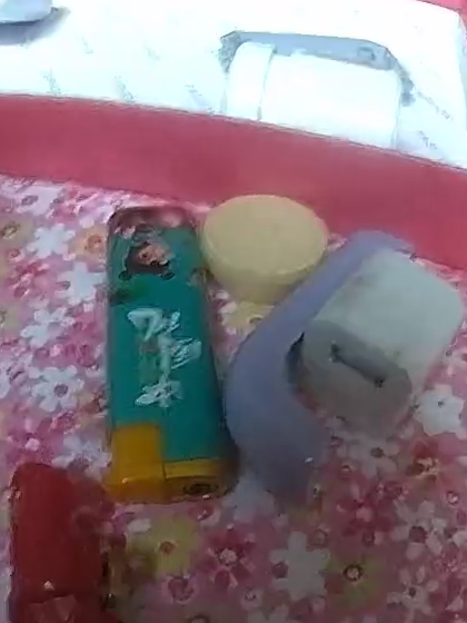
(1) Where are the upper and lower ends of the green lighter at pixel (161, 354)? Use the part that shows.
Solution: (150, 206) and (170, 502)
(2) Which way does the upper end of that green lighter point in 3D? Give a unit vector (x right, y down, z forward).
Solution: x=-0.11, y=-0.74, z=0.67
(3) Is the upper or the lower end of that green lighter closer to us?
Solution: Lower.
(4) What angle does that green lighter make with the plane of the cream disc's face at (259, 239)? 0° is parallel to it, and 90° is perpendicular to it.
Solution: 2°.
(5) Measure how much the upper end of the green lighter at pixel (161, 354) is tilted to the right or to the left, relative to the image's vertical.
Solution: Left by 4°.
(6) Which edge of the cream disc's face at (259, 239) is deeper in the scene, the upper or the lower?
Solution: Upper.
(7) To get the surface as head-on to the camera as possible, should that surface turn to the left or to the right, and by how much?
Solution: Turn it left by 5°.
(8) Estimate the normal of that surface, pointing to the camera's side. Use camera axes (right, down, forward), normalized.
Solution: x=0.04, y=-0.64, z=-0.76
